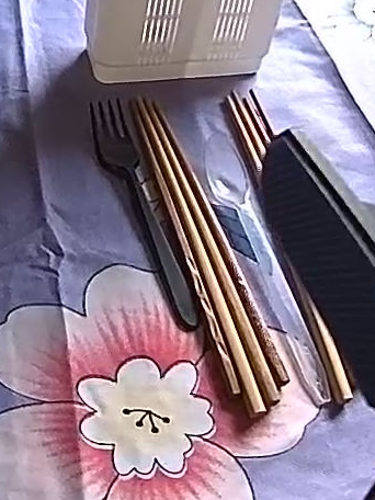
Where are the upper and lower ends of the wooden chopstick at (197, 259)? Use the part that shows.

(135, 98) and (253, 418)

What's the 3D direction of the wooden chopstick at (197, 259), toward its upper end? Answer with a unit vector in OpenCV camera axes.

(-0.30, -0.79, 0.53)

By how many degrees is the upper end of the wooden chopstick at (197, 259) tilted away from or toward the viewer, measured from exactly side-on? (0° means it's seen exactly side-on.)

33° away

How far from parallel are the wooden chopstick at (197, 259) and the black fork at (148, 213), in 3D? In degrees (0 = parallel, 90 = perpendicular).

4°

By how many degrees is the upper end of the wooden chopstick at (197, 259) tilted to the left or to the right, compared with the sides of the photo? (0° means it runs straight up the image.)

20° left

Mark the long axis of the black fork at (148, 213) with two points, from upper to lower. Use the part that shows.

(99, 98) and (195, 328)

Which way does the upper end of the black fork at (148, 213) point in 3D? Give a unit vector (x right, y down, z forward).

(-0.36, -0.79, 0.49)

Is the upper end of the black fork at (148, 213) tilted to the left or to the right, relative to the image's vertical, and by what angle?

23° left

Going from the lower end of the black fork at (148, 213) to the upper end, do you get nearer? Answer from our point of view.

no

